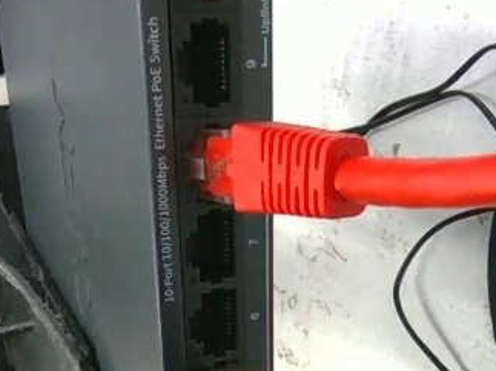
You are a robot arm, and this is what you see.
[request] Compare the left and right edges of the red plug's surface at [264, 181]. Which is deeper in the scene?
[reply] left
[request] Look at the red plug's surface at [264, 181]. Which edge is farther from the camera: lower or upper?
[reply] lower
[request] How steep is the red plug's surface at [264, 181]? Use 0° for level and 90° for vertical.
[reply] 8°
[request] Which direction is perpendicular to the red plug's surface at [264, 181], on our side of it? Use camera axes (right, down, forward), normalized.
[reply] (-0.77, 0.10, -0.63)
